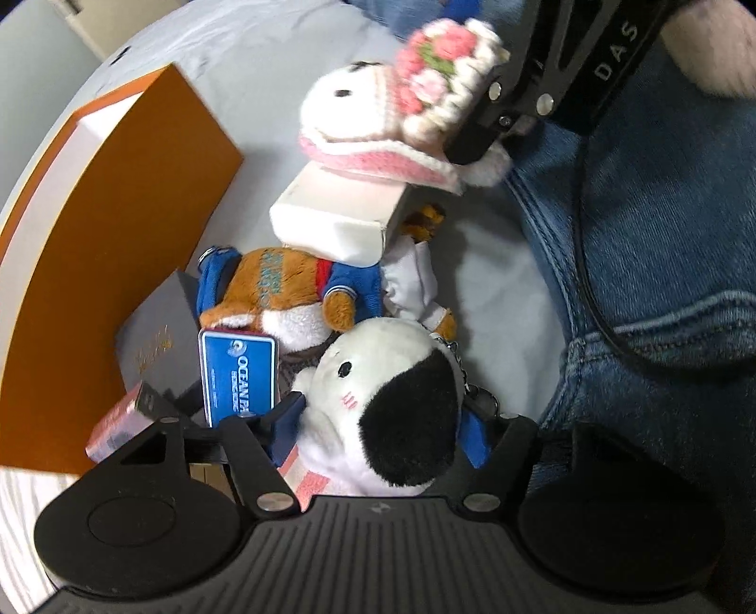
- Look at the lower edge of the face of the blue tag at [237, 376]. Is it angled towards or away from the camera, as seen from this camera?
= Away
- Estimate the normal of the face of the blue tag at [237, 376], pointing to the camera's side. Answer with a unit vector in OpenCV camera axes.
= [0.10, 0.13, -0.99]
